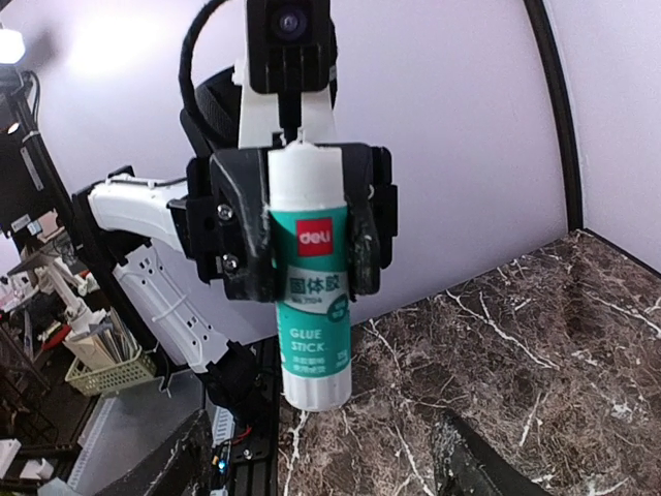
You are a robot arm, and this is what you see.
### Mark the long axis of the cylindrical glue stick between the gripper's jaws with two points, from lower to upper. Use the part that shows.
(x=317, y=411) and (x=308, y=142)

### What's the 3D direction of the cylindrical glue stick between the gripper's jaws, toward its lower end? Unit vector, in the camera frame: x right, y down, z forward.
[0.02, 0.98, 0.20]

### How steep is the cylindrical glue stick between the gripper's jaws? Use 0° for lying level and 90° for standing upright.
67 degrees.

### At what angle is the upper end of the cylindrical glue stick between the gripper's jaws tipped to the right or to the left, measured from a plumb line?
22 degrees right.

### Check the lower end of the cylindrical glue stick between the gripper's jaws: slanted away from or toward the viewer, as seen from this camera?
Away.

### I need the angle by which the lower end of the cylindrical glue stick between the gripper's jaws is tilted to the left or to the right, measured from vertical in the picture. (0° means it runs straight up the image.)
2 degrees right.

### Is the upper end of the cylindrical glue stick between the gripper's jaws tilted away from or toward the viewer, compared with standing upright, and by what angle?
9 degrees away.

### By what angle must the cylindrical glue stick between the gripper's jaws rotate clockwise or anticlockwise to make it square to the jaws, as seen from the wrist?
Turn it 1 degree clockwise.

